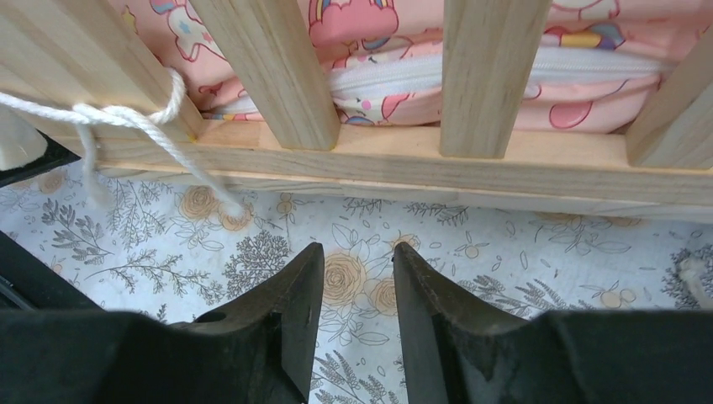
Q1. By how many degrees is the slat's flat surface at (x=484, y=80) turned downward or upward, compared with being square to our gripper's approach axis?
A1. Down by 14°.

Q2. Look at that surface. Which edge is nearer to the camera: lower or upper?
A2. Upper.

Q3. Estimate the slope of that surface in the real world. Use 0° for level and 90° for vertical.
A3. 89°.

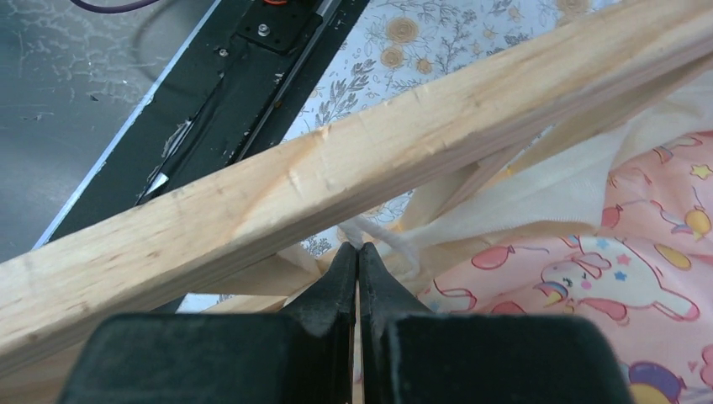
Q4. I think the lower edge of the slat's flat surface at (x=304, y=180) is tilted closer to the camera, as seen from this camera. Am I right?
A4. Yes.

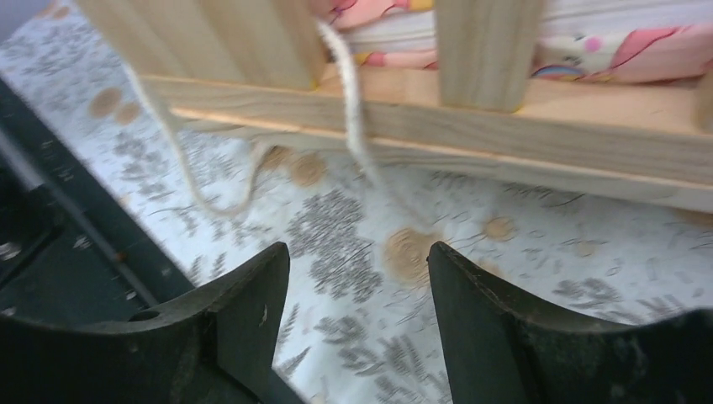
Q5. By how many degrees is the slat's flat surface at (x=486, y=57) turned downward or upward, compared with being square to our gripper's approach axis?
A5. Down by 19°.

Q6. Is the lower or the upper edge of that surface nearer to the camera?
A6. Upper.

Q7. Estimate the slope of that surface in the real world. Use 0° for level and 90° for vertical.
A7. 90°.

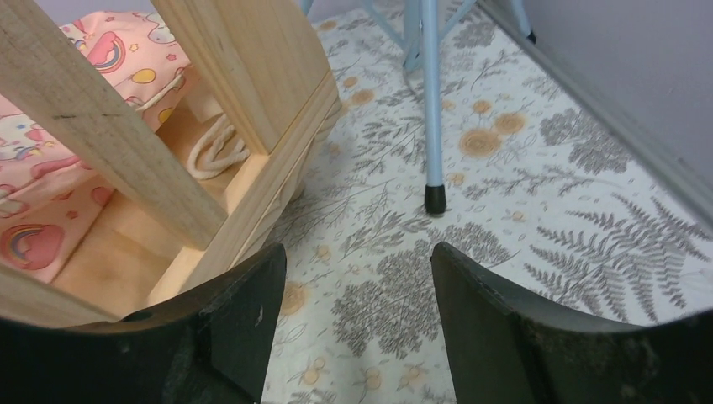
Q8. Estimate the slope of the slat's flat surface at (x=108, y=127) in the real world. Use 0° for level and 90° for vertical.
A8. 89°.

